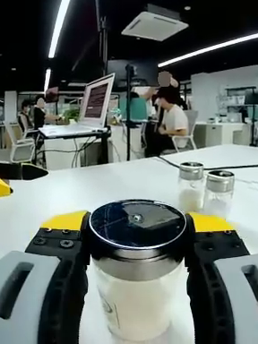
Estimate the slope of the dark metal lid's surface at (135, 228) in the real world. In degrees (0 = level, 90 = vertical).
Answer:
0°
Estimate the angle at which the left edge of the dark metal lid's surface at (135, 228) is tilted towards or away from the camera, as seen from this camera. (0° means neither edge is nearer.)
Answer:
1° away
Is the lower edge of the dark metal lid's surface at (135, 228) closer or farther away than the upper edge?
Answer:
Closer
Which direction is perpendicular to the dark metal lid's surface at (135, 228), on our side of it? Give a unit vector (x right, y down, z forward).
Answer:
x=-0.02, y=-0.96, z=-0.29
